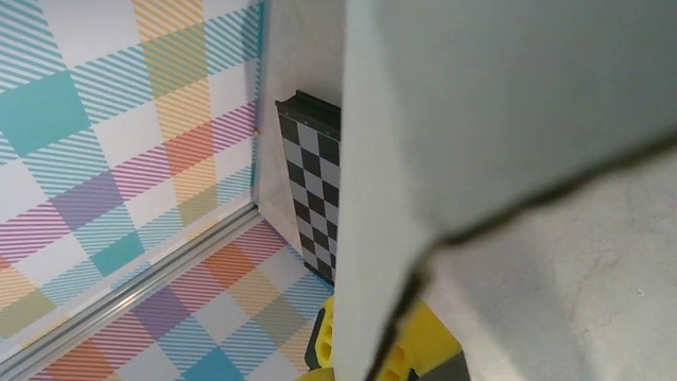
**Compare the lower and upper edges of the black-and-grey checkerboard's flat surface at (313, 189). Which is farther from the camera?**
Lower

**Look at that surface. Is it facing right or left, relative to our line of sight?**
Left

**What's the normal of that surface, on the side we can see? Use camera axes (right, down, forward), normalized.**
[-0.69, 0.49, -0.53]

